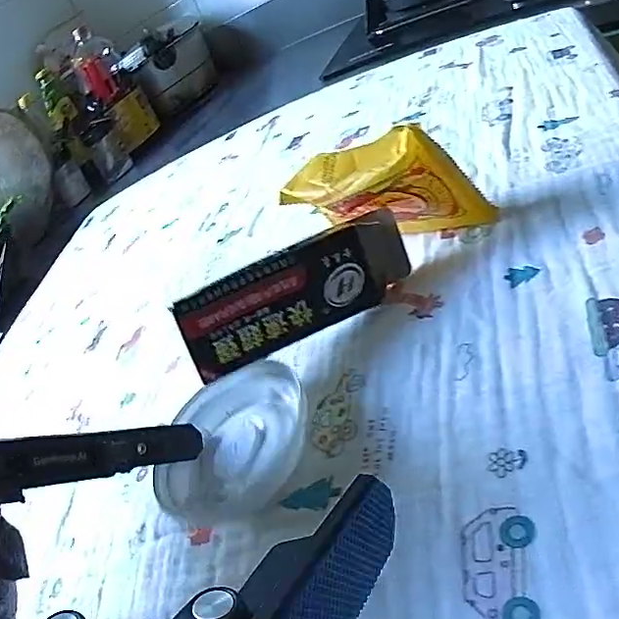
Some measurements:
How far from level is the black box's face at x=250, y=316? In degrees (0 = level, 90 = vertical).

71°.

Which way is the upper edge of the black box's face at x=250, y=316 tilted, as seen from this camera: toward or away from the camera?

Toward.

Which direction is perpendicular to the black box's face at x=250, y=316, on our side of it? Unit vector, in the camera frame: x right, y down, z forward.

x=0.11, y=0.16, z=-0.98

